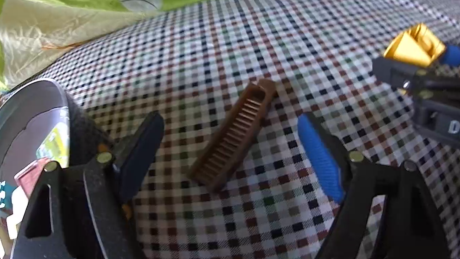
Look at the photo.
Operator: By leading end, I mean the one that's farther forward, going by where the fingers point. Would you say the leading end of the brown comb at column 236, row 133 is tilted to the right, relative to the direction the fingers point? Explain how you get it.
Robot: Ends: upper column 269, row 79; lower column 201, row 186
Axis, lower to upper (right, down, forward): x=0.51, y=-0.80, z=0.31
Fingers: x=-0.01, y=-0.57, z=0.82
Result: Yes
